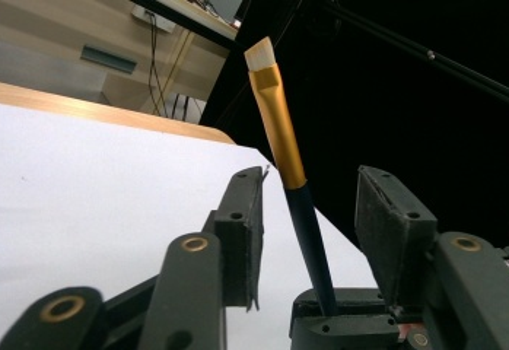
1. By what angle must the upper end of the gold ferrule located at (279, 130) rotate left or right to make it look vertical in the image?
turn it 16° right
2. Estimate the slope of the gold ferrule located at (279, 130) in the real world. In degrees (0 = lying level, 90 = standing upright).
45°
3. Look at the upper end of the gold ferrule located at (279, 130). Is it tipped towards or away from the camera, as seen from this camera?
towards
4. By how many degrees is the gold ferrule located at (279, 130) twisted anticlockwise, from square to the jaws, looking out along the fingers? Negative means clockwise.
15
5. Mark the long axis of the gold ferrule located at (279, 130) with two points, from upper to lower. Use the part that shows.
(261, 68) and (295, 188)
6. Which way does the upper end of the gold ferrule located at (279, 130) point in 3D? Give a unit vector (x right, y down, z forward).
(-0.29, -0.86, -0.42)
